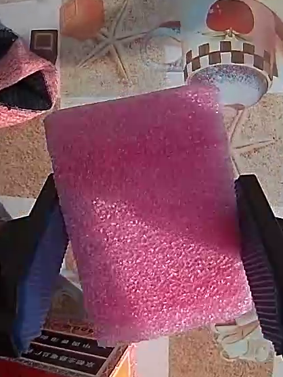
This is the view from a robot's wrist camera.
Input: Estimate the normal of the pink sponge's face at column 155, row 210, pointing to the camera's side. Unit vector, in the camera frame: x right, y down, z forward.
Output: x=0.01, y=0.09, z=-1.00
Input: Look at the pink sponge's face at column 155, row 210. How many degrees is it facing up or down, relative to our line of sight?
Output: 8° down.
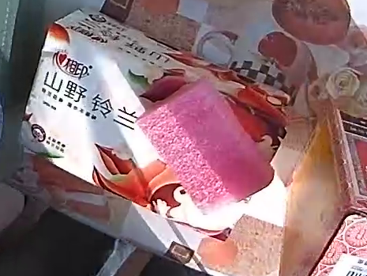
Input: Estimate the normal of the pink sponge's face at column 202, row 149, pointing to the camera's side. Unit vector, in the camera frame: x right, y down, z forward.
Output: x=-0.20, y=0.36, z=-0.91
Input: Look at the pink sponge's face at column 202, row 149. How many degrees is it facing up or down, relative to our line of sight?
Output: 23° down.
